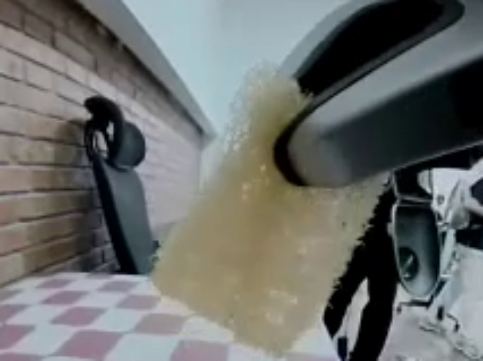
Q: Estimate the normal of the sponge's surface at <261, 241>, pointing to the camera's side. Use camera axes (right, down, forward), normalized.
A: x=0.25, y=0.15, z=-0.96
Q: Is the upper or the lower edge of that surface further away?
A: the lower edge
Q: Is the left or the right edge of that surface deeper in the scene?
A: the right edge
